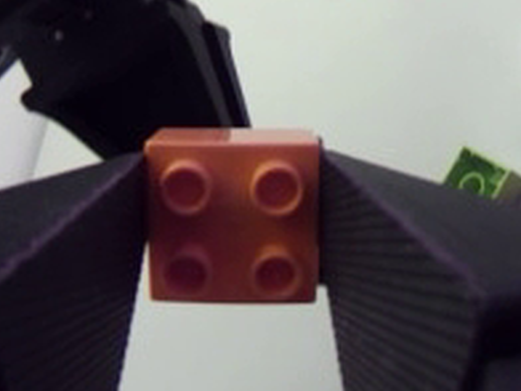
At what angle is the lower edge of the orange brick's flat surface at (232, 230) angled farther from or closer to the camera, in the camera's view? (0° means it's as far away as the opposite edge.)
Farther from the camera by 21 degrees

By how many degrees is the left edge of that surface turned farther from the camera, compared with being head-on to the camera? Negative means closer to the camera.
3

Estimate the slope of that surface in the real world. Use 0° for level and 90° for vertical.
61 degrees

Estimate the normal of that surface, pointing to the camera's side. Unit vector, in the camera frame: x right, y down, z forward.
(0.00, 0.31, -0.95)

